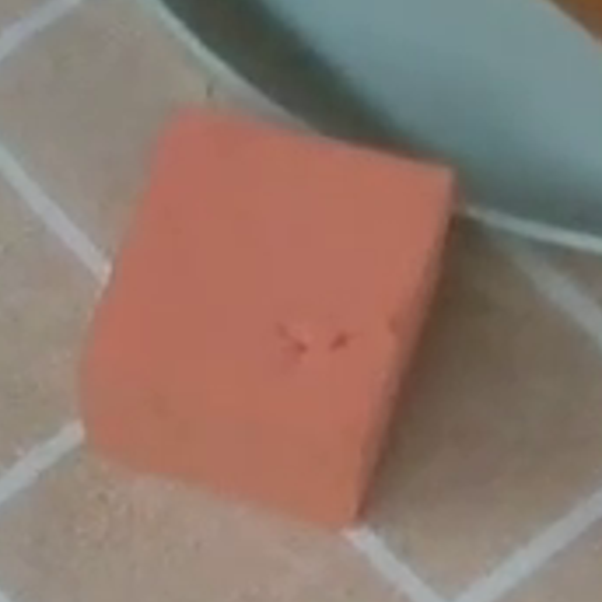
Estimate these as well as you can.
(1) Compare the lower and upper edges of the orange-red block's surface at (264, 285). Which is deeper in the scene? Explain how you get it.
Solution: Normal (right, down, forward): (0.01, -0.37, -0.93)
Result: Upper
